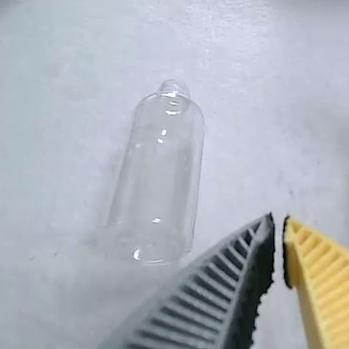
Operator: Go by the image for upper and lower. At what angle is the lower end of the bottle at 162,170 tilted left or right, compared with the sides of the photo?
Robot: left by 11 degrees
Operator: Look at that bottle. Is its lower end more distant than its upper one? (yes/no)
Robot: no
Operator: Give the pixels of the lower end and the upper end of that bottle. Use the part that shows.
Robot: 144,263 and 179,81
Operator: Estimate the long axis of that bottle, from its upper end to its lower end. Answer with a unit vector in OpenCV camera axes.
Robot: [-0.11, 0.79, -0.61]
